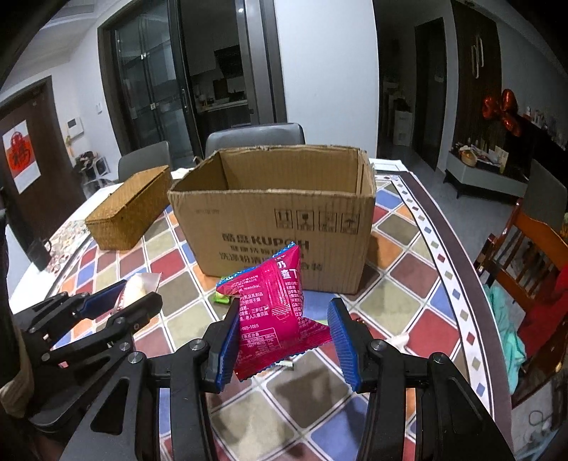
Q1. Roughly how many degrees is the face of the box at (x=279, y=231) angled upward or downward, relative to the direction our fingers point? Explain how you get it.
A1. Normal (right, down, forward): (-0.23, 0.63, -0.74)
Fingers: (0.01, -0.20, 0.98)
Result: Downward by 29 degrees.

